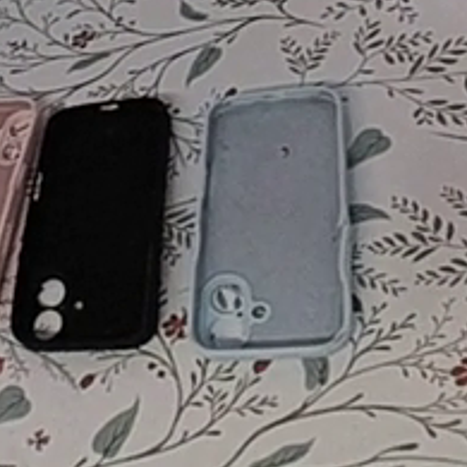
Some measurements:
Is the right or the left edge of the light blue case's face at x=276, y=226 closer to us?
The right edge
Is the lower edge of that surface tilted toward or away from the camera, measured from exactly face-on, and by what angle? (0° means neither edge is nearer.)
Toward the camera by 28°
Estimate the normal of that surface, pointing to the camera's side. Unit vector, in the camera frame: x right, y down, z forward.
(-0.25, -0.45, -0.86)
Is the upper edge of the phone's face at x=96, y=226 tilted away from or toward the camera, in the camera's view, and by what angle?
Away from the camera by 30°
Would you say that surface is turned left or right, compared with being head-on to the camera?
Left
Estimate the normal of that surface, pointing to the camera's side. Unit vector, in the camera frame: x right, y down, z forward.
(-0.26, -0.44, -0.86)
